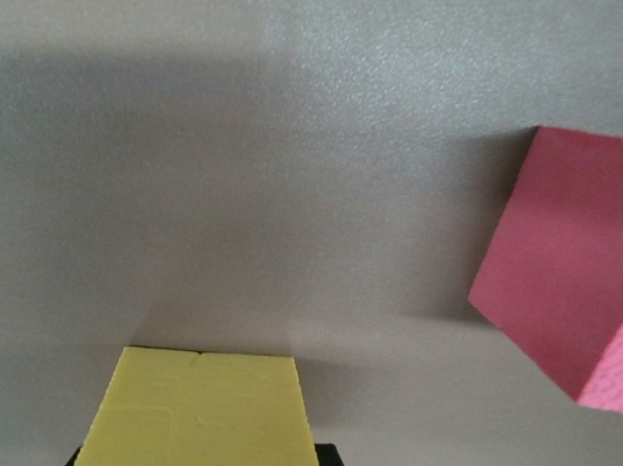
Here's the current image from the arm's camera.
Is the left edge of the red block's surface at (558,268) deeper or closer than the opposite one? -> deeper
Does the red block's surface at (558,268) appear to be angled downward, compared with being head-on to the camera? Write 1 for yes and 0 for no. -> 0
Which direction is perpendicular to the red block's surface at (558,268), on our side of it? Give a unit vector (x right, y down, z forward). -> x=-0.95, y=-0.20, z=-0.23
